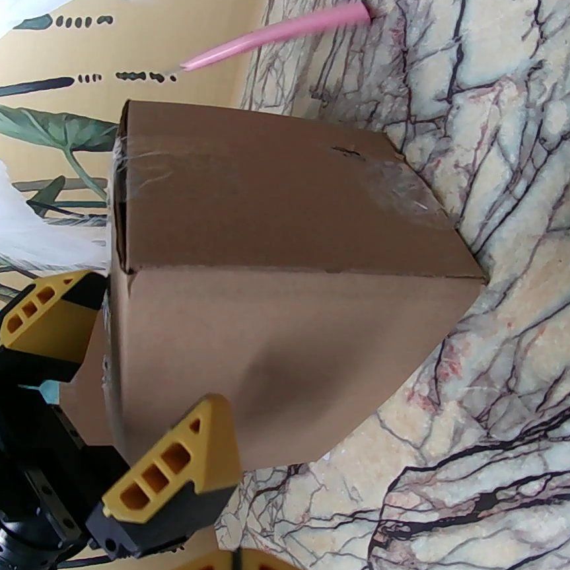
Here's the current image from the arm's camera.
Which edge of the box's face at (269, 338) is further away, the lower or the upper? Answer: lower
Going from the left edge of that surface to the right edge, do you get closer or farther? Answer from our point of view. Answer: farther
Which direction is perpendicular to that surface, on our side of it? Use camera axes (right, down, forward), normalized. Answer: x=0.28, y=0.73, z=-0.63
